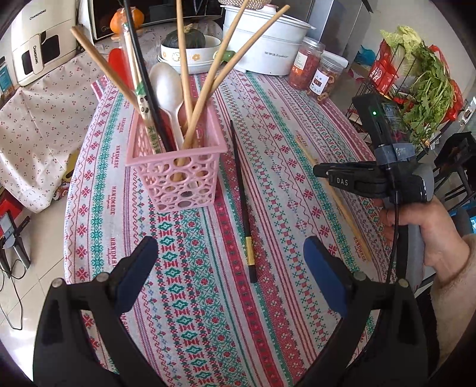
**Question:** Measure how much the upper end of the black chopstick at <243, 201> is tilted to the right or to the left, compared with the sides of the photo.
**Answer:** 8 degrees to the left.

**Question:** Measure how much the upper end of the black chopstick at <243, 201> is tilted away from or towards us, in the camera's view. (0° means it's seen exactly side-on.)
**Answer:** 33 degrees away from us.

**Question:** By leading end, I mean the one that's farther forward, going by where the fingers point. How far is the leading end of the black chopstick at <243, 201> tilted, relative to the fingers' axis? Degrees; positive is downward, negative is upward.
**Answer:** -43

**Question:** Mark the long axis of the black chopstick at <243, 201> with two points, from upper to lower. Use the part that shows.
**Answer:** <230, 120> and <254, 283>

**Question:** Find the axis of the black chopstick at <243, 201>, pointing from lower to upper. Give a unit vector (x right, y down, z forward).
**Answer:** (-0.11, -0.86, 0.49)

